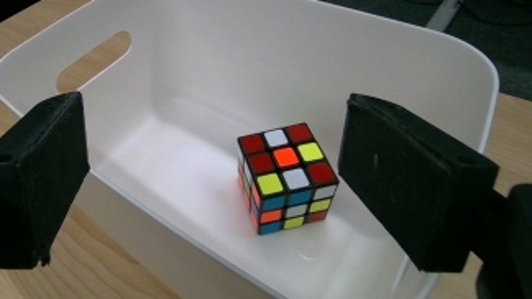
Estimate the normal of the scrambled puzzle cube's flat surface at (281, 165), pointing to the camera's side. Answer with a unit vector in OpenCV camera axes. [0.04, -0.60, -0.80]
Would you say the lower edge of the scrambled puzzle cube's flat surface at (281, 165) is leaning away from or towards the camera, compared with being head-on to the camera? towards
